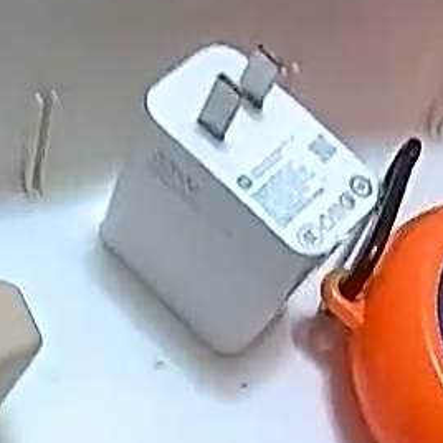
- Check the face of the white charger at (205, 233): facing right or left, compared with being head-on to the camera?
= Left
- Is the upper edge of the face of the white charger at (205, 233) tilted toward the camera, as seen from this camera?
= Yes
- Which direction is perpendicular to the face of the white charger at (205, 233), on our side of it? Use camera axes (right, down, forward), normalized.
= [-0.61, 0.56, -0.56]
